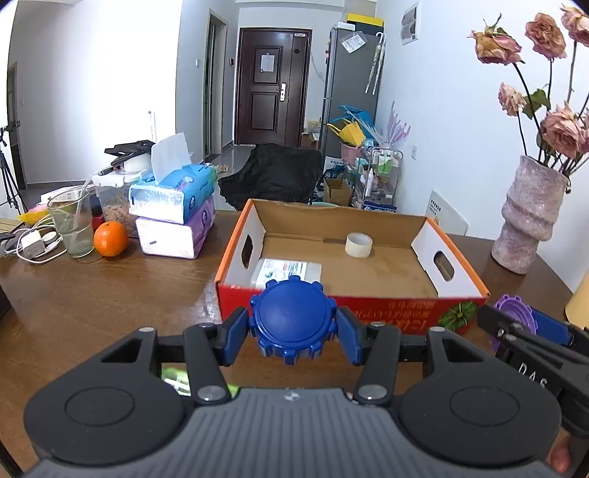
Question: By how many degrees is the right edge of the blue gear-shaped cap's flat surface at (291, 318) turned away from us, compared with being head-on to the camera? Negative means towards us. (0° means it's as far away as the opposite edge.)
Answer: -2

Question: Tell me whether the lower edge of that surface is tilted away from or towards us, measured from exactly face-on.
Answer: towards

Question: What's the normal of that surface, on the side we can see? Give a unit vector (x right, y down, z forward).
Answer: x=-0.03, y=-0.55, z=-0.84

